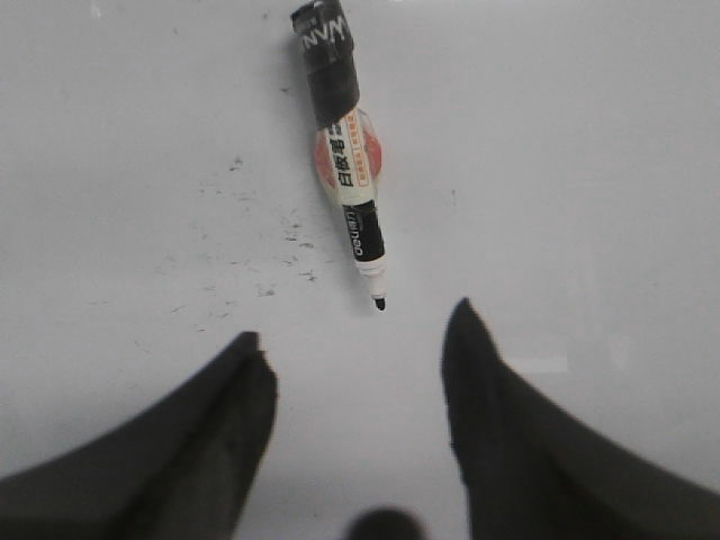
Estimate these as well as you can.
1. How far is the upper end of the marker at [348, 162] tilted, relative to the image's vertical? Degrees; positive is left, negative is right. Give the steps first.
Ends: upper [315, 0]; lower [379, 310]
Result: 12
